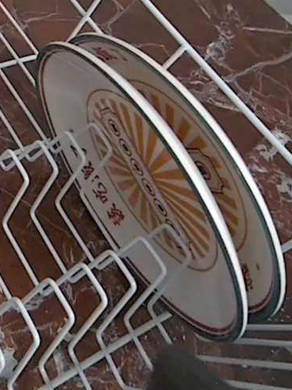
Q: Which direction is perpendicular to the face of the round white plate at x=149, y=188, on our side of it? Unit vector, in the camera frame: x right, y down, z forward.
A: [-0.81, 0.47, -0.35]
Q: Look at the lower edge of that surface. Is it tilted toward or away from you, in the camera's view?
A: away
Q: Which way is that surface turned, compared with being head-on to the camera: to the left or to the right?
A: left
